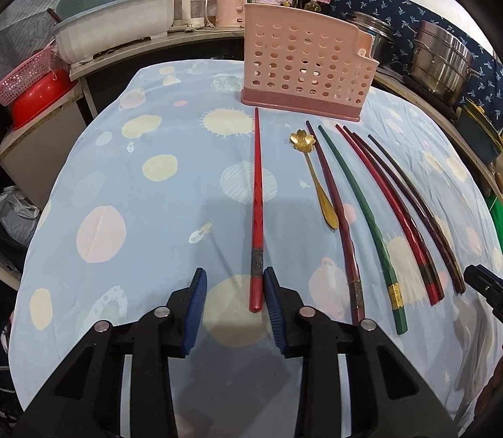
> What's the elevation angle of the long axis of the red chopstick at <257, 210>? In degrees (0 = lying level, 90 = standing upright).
0 degrees
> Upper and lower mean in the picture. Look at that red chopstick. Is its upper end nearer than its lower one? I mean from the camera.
no
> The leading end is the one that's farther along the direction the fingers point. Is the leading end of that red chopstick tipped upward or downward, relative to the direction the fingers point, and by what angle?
41 degrees upward
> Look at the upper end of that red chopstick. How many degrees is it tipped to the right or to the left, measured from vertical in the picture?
0 degrees
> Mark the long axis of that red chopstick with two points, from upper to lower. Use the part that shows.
<256, 107> and <255, 312>
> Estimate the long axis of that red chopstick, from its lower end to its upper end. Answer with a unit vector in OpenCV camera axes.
x=0.02, y=-0.83, z=0.55
